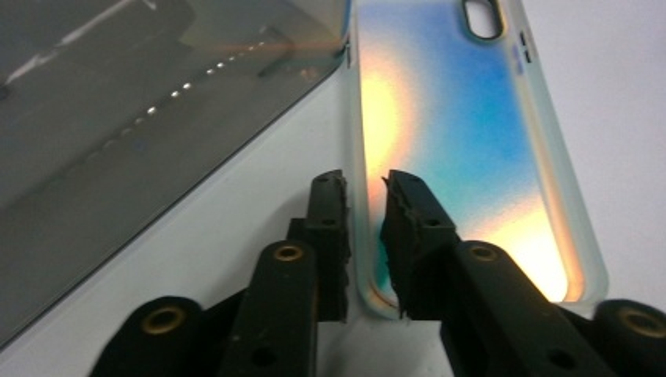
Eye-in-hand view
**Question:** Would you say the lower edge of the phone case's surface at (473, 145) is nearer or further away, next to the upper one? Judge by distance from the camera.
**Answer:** Nearer

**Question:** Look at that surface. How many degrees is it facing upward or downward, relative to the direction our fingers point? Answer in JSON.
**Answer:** {"direction": "up", "degrees": 42}

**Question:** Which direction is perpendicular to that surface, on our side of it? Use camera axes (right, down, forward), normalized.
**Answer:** x=0.05, y=-0.41, z=-0.91

